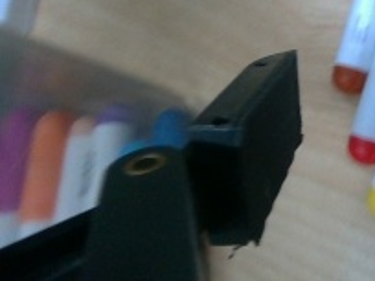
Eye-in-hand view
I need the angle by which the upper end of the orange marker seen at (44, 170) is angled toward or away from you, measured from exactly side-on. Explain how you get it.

Ends: upper (54, 110); lower (31, 234)
Axis, lower to upper (right, down, forward): x=0.04, y=-1.00, z=0.06
Result: 0°

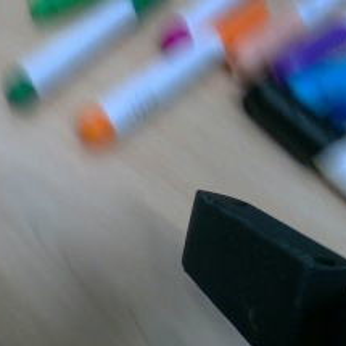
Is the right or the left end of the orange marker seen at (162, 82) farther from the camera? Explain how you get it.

Ends: right (265, 4); left (83, 142)
Axis, left to right (right, down, forward): x=0.59, y=-0.56, z=0.57
Result: right

